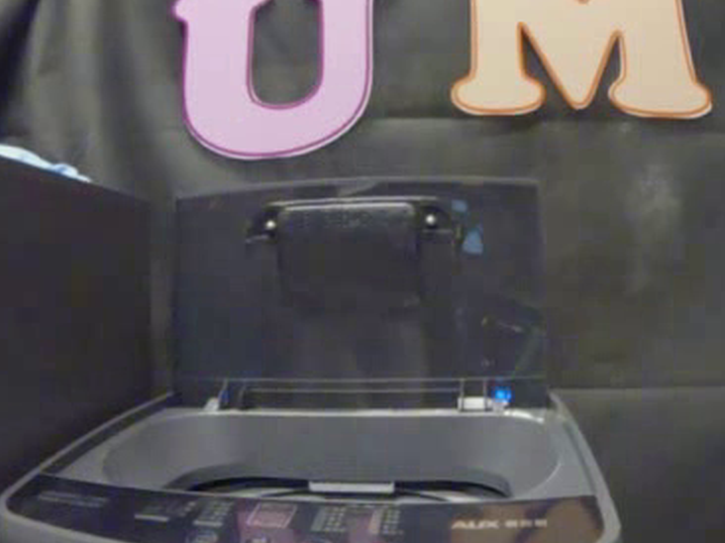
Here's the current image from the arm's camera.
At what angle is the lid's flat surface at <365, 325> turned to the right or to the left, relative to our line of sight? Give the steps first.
Normal (right, down, forward): [-0.17, -0.02, -0.98]
Result: To the left by 10°.
